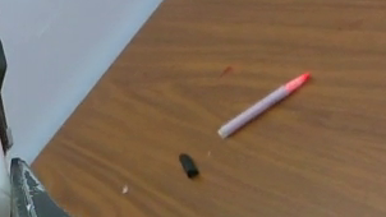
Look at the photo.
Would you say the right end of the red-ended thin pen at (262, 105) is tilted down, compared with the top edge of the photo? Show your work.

Ends: right (309, 74); left (219, 134)
Result: Nope.

